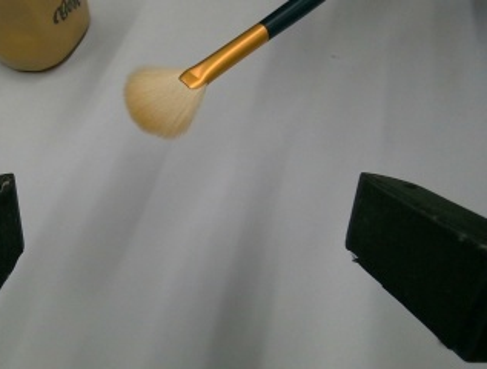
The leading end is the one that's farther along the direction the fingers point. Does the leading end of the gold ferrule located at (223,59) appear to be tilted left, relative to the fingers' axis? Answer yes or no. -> No.
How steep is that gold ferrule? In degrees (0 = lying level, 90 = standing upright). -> 4°.
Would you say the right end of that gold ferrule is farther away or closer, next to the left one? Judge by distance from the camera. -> Farther away.
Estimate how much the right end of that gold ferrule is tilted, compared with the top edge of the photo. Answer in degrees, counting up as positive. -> 35
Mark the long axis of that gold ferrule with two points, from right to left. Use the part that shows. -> (266,29) and (185,86)
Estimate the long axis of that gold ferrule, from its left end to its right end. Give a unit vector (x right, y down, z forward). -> [0.73, -0.59, 0.35]
